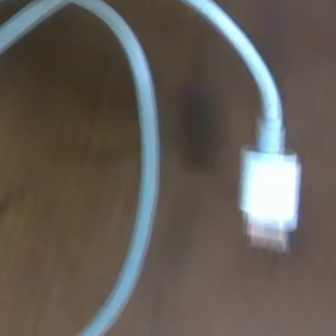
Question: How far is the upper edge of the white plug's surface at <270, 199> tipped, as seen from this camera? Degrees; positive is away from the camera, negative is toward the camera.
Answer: -4

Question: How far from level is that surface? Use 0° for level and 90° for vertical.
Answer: 1 deg.

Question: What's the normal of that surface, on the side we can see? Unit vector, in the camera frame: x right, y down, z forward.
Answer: [-0.25, 0.03, -0.97]

